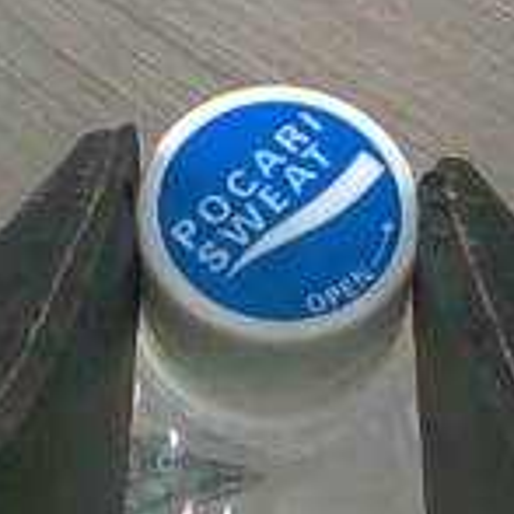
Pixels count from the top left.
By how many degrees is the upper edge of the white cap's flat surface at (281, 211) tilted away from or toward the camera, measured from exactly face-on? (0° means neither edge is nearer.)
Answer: 26 degrees away from the camera
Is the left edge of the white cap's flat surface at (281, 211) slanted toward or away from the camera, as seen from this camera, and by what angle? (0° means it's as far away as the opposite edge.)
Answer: 5 degrees toward the camera
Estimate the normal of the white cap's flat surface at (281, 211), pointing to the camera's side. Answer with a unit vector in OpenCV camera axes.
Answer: [0.06, -0.41, -0.91]
